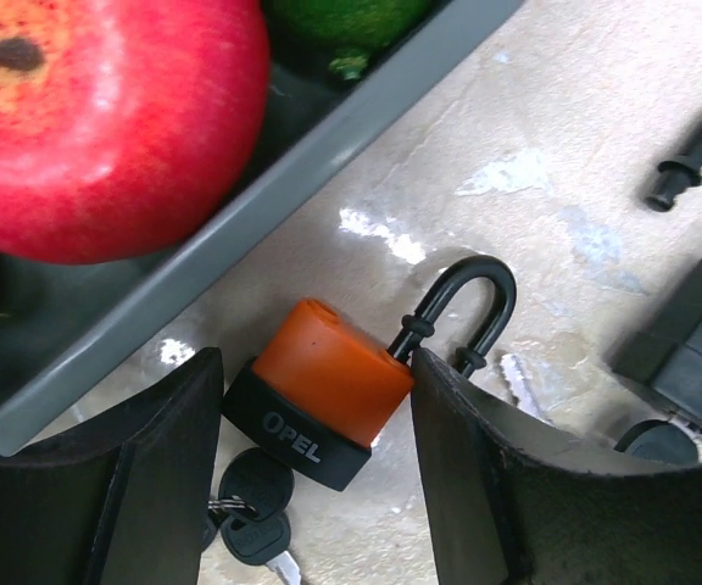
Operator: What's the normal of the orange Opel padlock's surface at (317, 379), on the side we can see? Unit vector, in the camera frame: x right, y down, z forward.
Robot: [0.11, 0.06, -0.99]
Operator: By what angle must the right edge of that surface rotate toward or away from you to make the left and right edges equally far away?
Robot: turn it 2 degrees toward me
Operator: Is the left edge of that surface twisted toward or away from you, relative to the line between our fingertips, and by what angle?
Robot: 3 degrees toward
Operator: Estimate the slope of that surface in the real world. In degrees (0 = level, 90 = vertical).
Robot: 7 degrees
